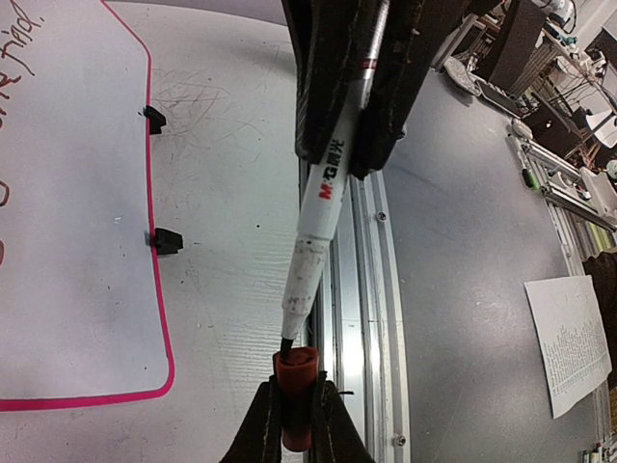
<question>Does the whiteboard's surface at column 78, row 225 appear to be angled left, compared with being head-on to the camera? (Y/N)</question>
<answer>N</answer>
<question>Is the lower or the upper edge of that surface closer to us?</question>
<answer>the lower edge</answer>
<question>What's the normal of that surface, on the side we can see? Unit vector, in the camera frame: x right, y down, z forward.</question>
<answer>(0.91, -0.37, -0.18)</answer>
